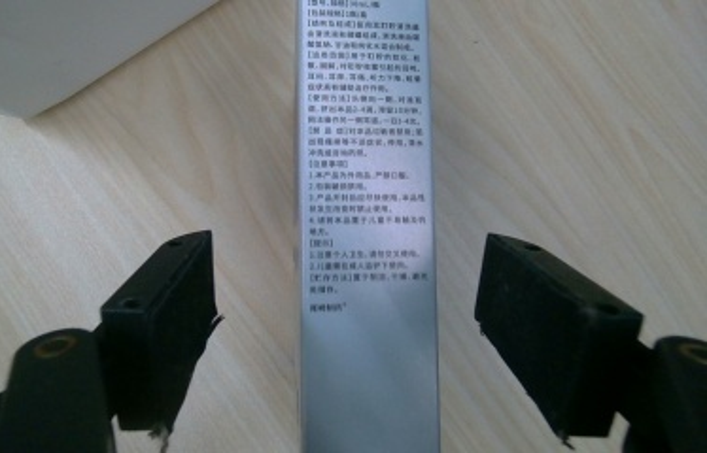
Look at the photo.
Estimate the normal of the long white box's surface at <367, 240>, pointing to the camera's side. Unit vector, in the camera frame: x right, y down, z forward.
[0.19, -0.07, -0.98]
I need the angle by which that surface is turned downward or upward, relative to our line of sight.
2 degrees up
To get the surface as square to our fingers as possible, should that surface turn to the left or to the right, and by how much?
turn it 4 degrees left
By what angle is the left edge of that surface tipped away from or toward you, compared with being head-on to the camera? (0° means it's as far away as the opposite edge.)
13 degrees toward
